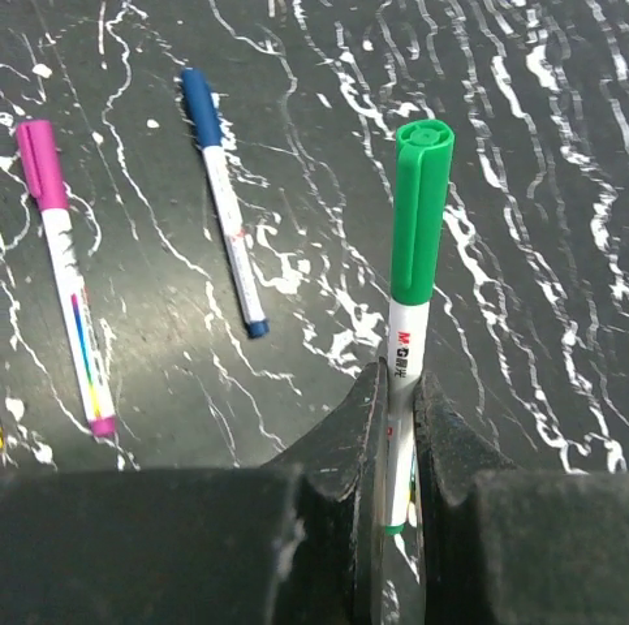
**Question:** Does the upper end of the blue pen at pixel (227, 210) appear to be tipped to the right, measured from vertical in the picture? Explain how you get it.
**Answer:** Ends: upper (192, 68); lower (259, 336)
Result: no

